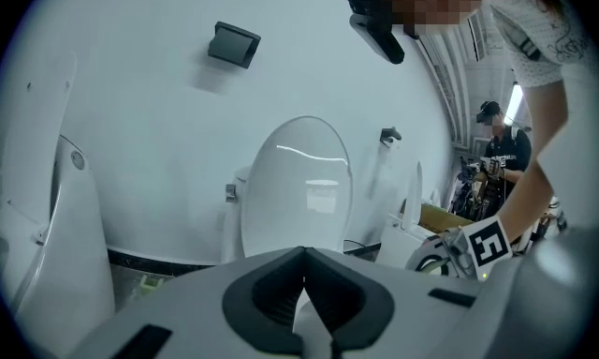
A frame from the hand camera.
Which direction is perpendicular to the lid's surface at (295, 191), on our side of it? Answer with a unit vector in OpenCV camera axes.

x=0.51, y=0.03, z=-0.86

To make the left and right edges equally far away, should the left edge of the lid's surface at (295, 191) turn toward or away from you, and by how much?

Turn it away from me by 29°.

